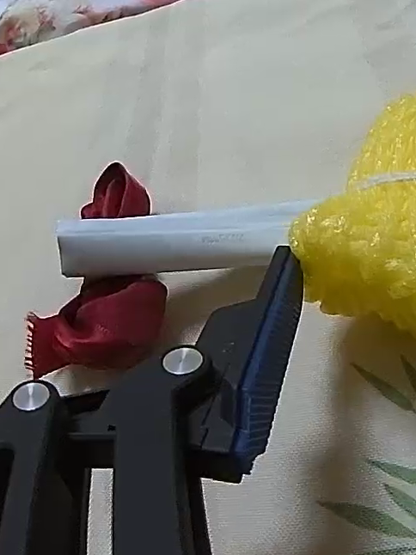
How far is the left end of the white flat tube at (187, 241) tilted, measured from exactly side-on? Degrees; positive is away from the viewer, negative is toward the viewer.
-7
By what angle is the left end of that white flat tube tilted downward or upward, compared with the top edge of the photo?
down by 7 degrees
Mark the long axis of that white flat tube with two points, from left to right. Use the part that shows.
(57, 255) and (319, 224)
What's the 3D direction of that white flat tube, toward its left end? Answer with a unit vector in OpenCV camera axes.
[-0.98, 0.16, -0.14]
